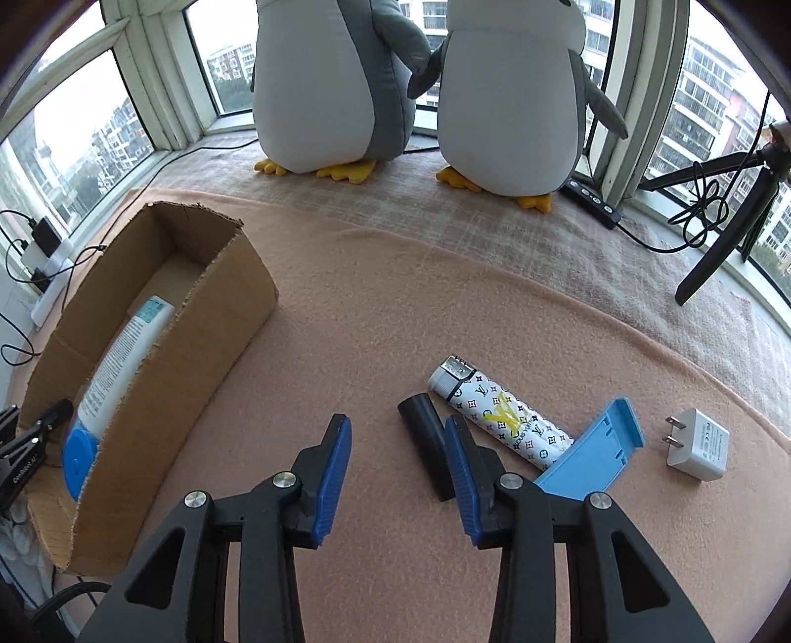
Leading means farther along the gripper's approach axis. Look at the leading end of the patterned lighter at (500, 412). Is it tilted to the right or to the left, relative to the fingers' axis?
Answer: Left.
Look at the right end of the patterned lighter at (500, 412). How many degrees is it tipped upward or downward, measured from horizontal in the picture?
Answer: Down by 35°.
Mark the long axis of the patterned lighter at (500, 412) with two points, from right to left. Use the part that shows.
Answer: (562, 457) and (437, 368)
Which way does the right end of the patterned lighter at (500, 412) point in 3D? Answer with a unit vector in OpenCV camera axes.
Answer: (0.77, 0.52, -0.38)
